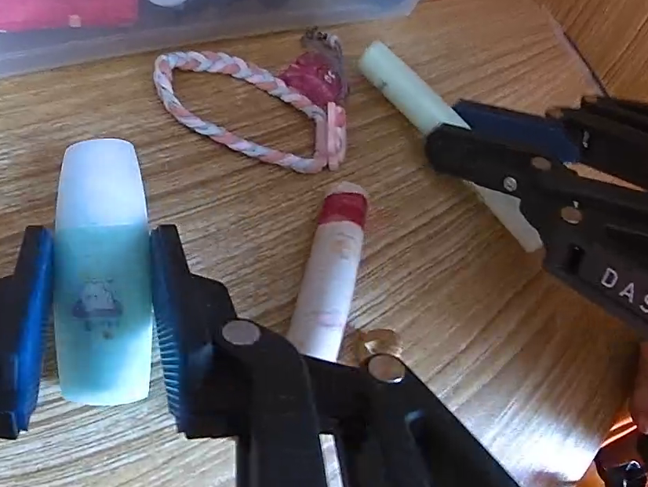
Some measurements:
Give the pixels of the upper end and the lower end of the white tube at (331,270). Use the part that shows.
(349,182) and (307,356)

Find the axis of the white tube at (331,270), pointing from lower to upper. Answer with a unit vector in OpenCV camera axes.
(0.19, -0.87, 0.46)

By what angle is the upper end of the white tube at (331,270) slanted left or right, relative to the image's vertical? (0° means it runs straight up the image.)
Right by 13°

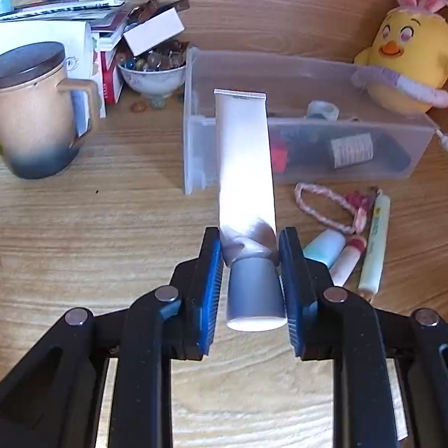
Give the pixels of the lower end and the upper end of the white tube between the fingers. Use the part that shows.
(256,331) and (241,87)

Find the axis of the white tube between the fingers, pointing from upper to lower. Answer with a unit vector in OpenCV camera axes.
(0.00, 0.86, -0.50)

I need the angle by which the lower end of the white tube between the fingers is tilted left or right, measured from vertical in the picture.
Right by 4°

